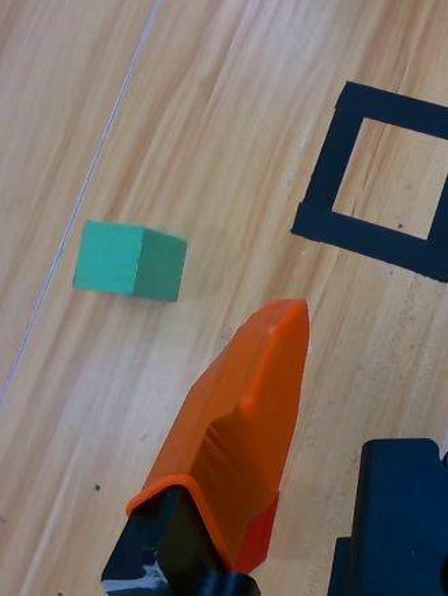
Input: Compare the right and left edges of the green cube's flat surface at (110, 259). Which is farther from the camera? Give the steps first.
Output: Normal (right, down, forward): x=-0.50, y=-0.08, z=-0.86
Result: left
